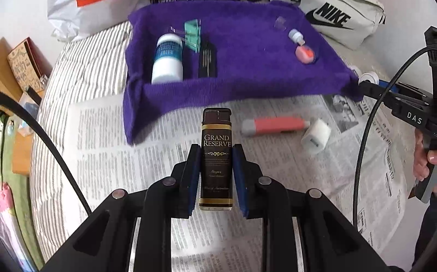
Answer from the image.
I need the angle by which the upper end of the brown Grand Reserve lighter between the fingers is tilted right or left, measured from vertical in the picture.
0 degrees
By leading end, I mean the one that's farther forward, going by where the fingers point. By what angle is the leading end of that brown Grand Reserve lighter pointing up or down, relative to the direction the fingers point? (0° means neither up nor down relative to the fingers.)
up by 46 degrees
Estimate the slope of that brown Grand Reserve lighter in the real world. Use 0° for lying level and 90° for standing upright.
4 degrees
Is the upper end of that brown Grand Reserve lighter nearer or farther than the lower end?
farther
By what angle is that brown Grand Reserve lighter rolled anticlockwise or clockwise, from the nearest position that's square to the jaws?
clockwise by 1 degree
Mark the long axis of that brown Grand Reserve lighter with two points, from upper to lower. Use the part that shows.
(217, 107) and (216, 209)
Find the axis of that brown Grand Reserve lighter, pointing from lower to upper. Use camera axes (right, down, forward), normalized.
(0.00, -0.95, 0.32)
